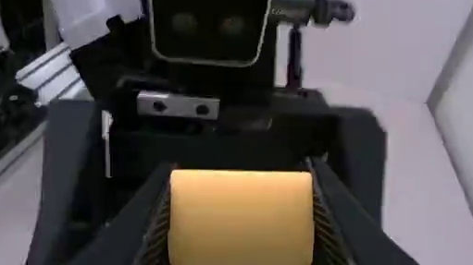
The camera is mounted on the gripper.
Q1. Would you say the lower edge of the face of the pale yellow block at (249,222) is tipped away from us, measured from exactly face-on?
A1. yes

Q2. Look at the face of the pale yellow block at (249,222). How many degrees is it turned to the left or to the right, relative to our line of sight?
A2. 5° right

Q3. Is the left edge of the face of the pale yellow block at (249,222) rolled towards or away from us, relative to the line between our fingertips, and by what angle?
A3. 5° towards

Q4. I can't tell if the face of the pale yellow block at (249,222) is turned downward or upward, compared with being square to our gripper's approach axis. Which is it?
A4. up

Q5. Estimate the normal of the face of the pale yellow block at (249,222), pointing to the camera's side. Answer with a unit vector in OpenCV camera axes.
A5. (0.05, 0.12, -0.99)

